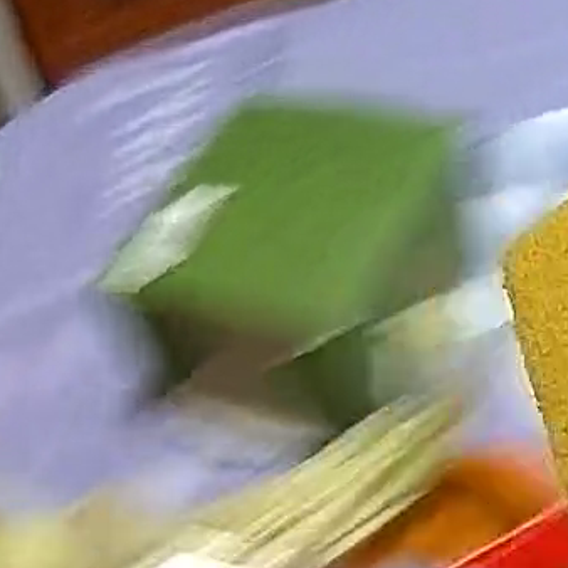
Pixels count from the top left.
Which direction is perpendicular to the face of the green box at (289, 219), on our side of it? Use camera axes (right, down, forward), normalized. [-0.28, -0.67, -0.68]
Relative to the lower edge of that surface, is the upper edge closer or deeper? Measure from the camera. Deeper
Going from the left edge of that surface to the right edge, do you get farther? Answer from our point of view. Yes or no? No
